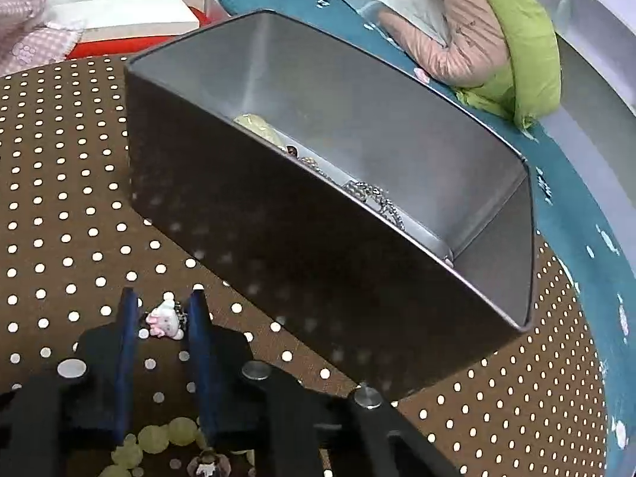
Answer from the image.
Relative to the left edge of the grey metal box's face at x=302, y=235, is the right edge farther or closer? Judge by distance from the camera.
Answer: Closer.
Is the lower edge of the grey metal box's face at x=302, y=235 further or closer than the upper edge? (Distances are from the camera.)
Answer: Further.
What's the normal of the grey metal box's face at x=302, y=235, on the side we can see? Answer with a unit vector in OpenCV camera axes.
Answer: (-0.45, 0.60, -0.67)
